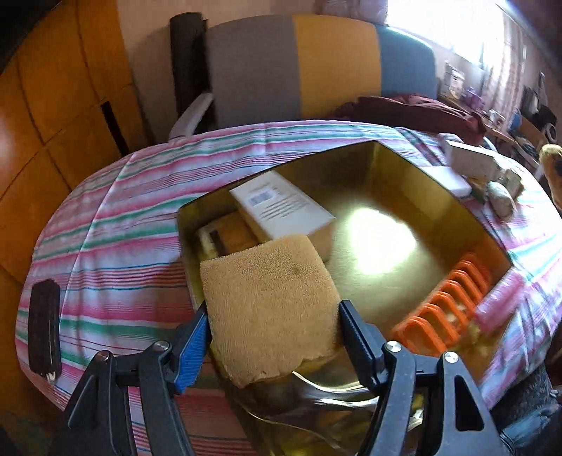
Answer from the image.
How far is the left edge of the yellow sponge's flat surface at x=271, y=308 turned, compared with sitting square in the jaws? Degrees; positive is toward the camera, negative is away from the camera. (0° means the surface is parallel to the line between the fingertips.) -1
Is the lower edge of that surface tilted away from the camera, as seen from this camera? Nope.
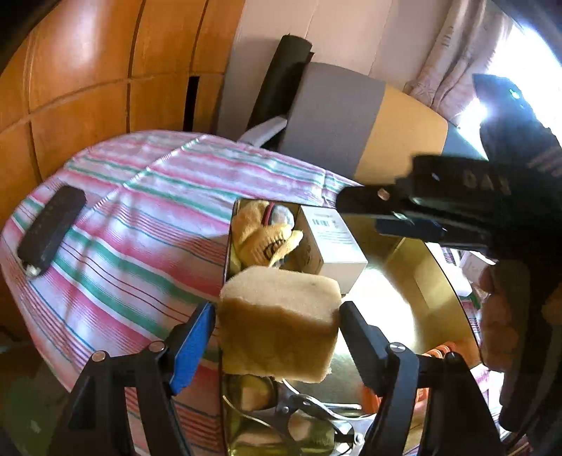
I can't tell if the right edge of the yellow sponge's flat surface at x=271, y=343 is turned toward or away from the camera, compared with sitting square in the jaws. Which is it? Toward the camera.
